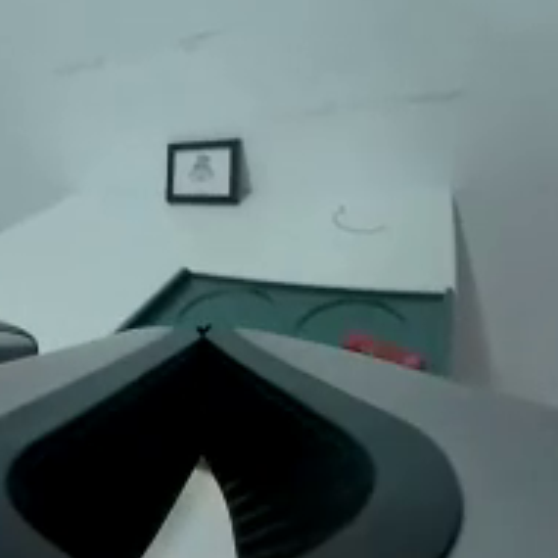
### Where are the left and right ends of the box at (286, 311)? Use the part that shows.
(129, 287) and (452, 325)

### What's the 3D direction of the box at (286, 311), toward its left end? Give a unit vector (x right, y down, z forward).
(-0.92, -0.08, 0.38)

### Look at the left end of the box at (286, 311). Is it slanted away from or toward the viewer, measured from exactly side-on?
Away

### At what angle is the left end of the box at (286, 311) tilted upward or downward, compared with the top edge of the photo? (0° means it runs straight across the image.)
Up by 7°

